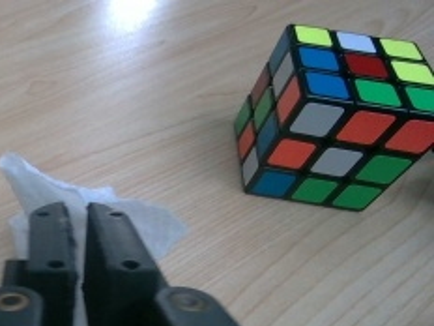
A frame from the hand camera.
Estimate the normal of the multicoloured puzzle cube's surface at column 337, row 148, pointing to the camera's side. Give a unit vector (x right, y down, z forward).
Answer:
(0.08, 0.66, -0.75)
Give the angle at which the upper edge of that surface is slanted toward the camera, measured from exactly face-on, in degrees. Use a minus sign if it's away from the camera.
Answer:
42
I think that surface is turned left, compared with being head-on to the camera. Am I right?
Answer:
No
